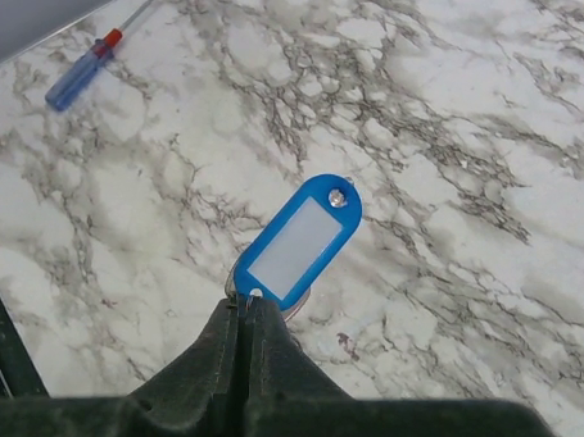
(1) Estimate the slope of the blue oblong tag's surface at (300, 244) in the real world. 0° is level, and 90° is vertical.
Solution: 27°
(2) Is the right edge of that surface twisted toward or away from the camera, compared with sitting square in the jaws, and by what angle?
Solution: away from the camera by 10°
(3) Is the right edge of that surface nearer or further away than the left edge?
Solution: further away
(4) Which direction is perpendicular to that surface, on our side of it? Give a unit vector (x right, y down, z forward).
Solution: (0.20, -0.17, -0.96)
